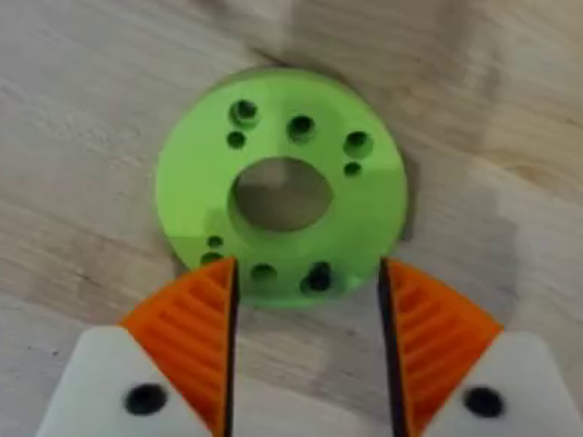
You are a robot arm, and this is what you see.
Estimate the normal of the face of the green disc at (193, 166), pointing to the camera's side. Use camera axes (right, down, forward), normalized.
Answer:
[-0.01, 0.43, -0.90]
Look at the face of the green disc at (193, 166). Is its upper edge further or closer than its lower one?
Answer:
closer
